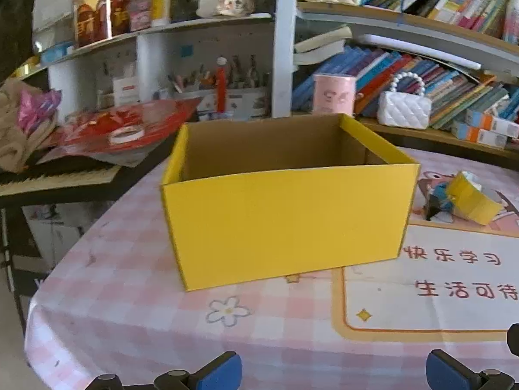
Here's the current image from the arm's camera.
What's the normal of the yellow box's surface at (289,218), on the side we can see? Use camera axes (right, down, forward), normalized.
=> [0.14, 0.46, -0.88]
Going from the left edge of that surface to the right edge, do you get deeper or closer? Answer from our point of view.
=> deeper
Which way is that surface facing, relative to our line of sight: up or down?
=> down
